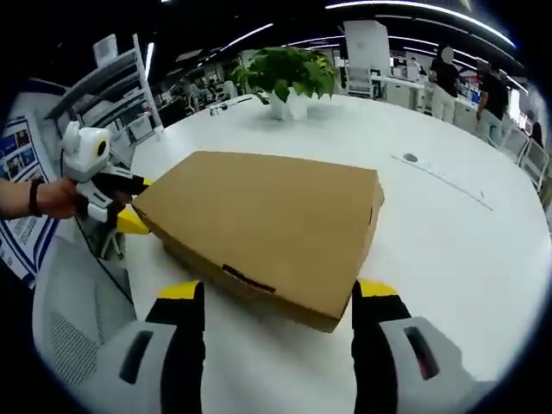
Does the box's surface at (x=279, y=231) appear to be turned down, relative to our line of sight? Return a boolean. false
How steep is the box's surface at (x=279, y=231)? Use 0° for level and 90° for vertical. 2°
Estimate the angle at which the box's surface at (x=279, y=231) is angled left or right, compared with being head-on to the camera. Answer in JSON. {"direction": "left", "degrees": 15}
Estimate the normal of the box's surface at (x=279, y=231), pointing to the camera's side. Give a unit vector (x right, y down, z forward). [-0.21, -0.72, -0.66]
